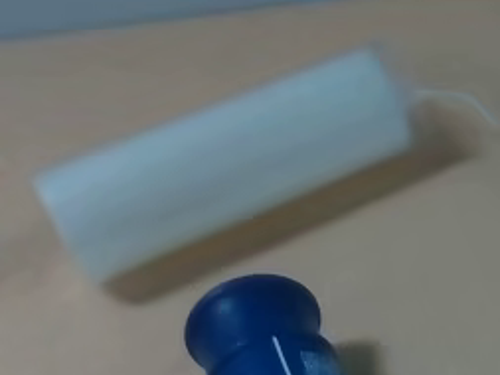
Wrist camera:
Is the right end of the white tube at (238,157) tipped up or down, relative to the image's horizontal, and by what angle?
Up by 22°
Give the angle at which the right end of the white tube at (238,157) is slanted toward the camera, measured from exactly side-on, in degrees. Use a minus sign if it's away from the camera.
-3
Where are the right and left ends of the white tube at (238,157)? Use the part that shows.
(407,88) and (58,231)
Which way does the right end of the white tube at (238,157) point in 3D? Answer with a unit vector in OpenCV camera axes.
[0.91, -0.42, 0.05]
